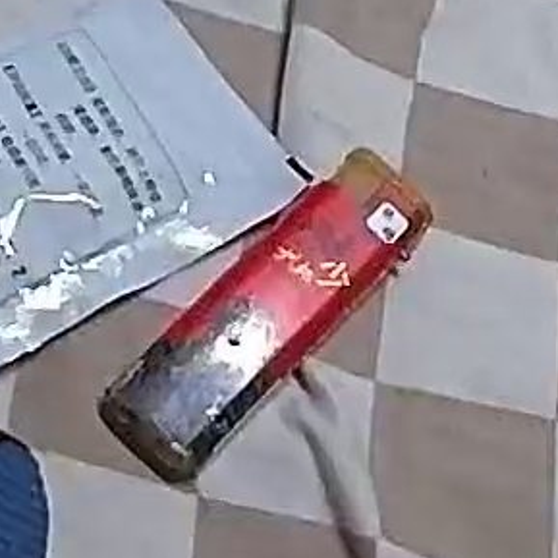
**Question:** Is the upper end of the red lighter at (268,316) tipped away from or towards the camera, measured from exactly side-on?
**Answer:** Away from the camera.

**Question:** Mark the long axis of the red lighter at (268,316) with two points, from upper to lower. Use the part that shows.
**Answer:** (406,178) and (131,453)

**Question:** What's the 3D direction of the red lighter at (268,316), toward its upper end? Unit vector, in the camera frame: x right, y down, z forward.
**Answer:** x=0.67, y=-0.66, z=0.34

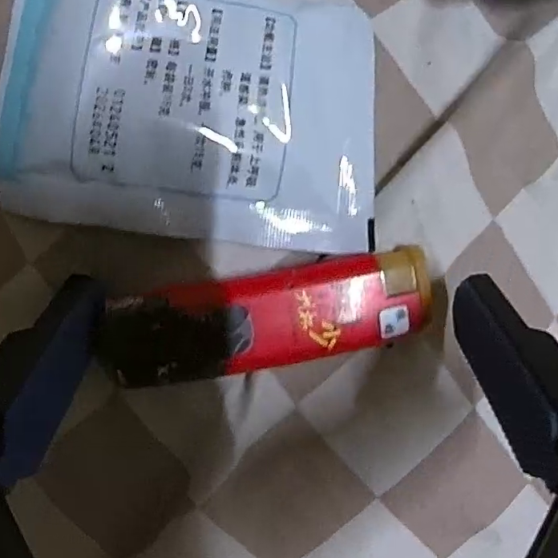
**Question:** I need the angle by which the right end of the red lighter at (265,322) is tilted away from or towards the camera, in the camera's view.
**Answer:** Away from the camera by 6°.

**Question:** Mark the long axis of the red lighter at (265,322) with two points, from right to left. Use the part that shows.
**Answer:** (430,282) and (98,349)

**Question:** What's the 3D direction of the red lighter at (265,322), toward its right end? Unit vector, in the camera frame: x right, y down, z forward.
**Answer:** x=0.97, y=-0.20, z=0.14

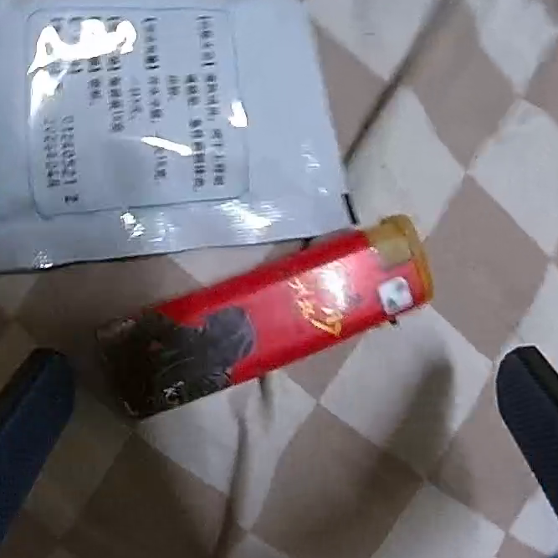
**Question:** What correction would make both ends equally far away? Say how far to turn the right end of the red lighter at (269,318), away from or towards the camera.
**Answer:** Turn it towards the camera by 9°.

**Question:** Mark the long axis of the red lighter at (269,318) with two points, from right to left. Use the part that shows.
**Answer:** (423,247) and (112,382)

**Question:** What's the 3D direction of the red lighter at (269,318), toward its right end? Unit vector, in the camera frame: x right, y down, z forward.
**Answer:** x=0.90, y=-0.39, z=0.19

